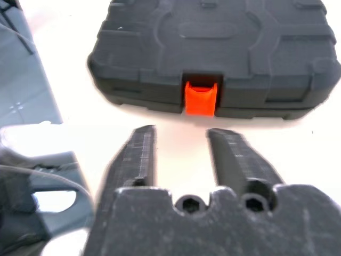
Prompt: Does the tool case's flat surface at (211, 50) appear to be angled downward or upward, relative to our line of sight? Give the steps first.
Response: Normal (right, down, forward): x=-0.09, y=-0.43, z=-0.90
Result: upward

